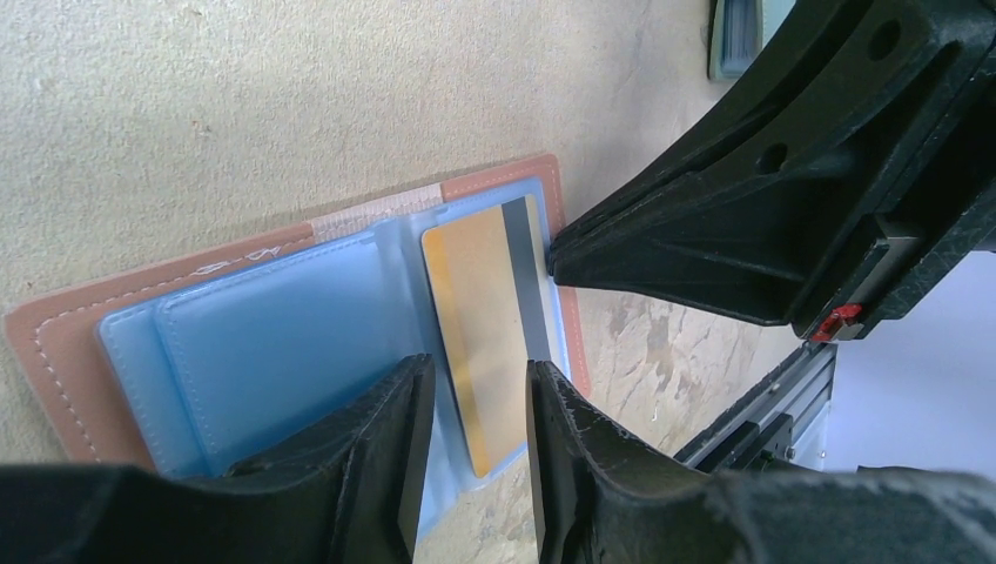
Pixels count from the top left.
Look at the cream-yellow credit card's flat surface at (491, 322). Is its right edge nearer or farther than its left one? Farther.
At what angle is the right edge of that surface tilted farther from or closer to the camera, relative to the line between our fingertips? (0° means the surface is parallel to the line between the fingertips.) 46 degrees farther.
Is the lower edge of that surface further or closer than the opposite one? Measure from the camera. Further.
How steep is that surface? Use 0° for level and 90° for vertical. 1 degree.
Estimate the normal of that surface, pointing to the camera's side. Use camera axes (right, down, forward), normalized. [0.72, 0.11, -0.69]
